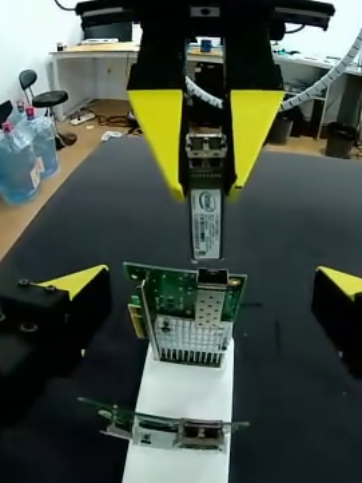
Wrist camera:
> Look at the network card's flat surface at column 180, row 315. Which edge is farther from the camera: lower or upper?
Lower
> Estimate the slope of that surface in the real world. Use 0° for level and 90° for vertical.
86°
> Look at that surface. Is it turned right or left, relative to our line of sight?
Left
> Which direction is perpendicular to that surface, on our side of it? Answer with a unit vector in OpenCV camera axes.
[-0.16, 0.66, -0.73]
